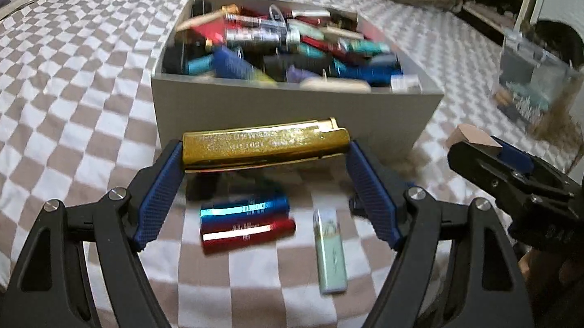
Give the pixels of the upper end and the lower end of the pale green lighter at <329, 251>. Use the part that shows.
<322, 207> and <335, 294>
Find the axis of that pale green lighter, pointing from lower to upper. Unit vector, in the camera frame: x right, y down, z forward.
[-0.09, -0.78, 0.62]
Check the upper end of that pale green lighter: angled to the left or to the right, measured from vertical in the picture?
To the left
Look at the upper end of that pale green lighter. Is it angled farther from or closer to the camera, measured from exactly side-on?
Farther from the camera
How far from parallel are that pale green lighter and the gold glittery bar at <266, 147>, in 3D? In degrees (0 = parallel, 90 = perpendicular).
85°
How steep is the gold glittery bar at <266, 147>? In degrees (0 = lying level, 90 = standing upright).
11°
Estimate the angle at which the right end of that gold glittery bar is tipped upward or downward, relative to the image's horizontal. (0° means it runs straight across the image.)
Upward by 6°
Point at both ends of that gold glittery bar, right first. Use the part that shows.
<349, 136> and <181, 153>
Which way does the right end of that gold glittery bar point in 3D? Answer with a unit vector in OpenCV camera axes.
[0.98, -0.12, 0.13]
